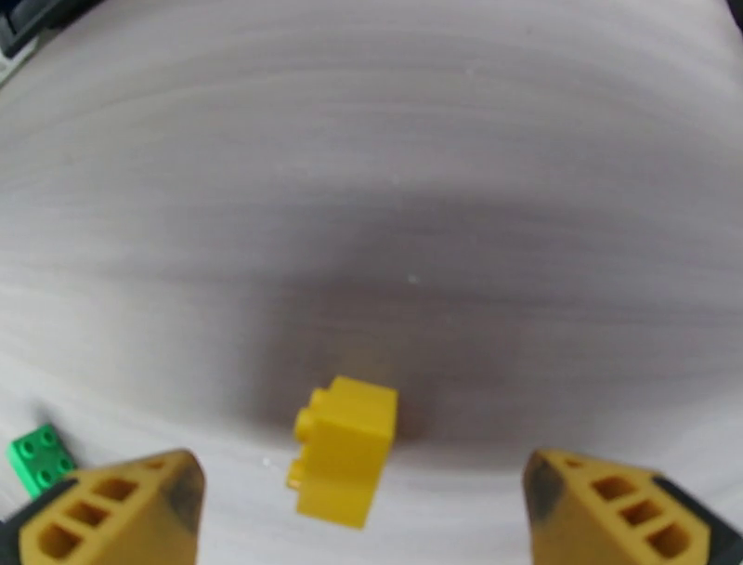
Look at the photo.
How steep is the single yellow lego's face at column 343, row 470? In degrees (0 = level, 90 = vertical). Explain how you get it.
Normal (right, down, forward): [-0.07, 0.04, -1.00]
Up: [-0.09, 0.07, -0.99]
Result: 2°
